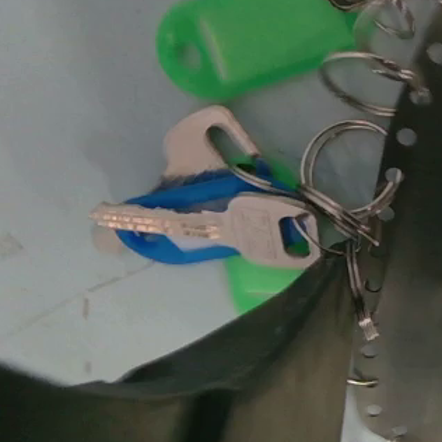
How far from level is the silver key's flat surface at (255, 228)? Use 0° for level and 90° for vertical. 7 degrees
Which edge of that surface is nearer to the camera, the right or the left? right
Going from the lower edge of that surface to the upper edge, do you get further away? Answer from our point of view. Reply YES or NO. NO
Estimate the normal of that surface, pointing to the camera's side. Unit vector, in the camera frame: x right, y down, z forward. (-0.32, 0.52, -0.79)
